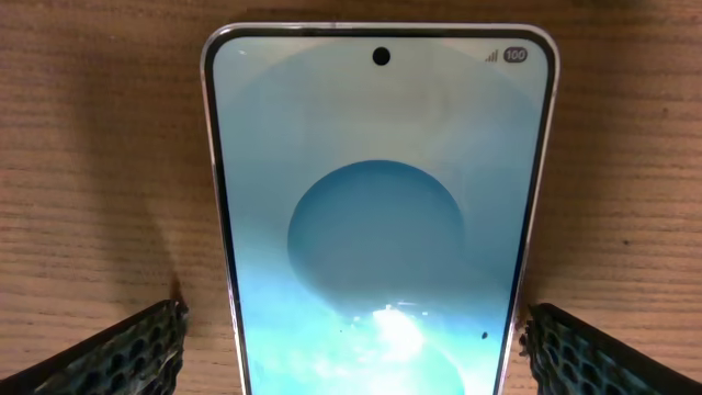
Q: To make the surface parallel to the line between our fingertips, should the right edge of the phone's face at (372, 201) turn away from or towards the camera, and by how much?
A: turn it 1° towards the camera
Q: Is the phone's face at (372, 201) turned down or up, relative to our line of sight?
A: down
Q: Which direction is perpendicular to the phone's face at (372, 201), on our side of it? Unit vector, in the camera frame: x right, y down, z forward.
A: (0.00, 0.29, -0.96)
